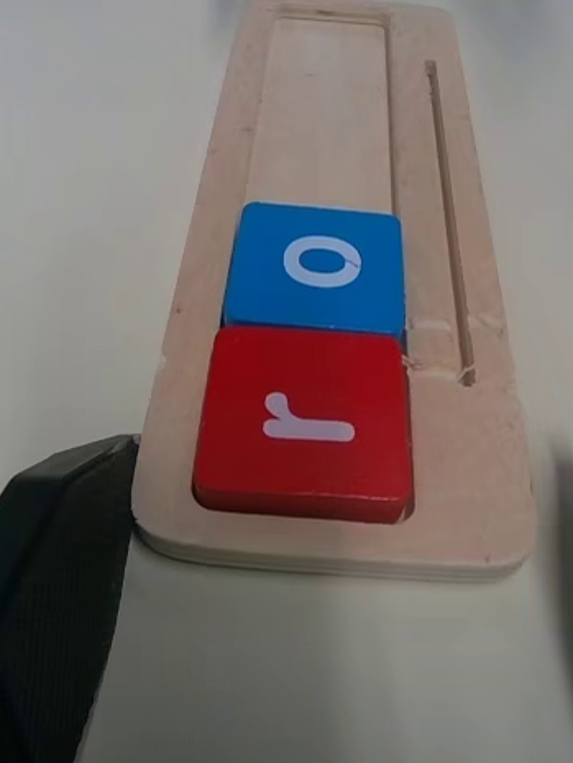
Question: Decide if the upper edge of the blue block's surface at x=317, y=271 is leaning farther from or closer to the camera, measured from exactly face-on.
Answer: Farther from the camera

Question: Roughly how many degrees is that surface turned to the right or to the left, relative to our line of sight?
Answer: To the right by 6°

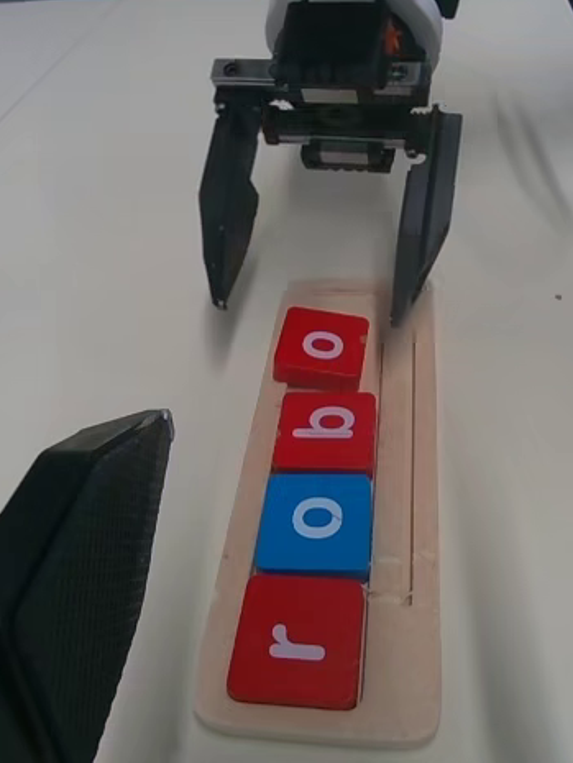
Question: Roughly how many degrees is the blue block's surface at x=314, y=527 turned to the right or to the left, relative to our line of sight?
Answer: To the left by 7°

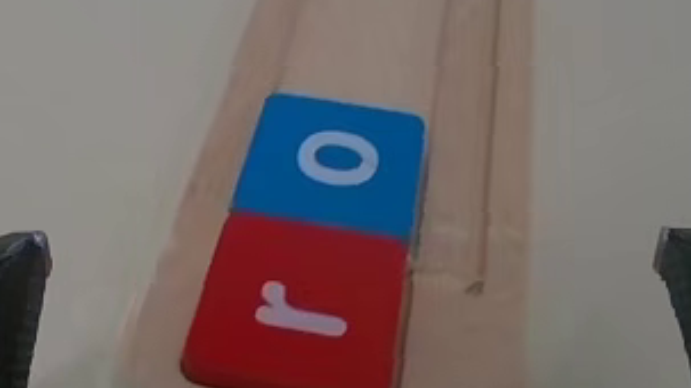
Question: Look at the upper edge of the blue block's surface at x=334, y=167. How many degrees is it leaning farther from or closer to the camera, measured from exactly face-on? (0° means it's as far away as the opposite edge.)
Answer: Farther from the camera by 44°

